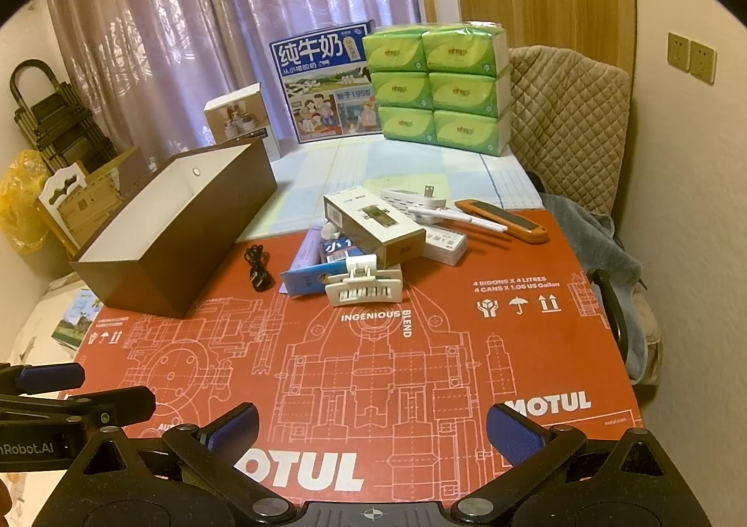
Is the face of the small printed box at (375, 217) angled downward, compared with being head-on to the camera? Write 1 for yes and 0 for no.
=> 0
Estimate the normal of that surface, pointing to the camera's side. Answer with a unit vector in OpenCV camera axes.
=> [-0.02, -0.77, -0.64]
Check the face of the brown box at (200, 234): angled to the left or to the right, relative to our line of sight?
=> right
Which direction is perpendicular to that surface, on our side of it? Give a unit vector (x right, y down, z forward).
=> [0.96, 0.08, -0.28]
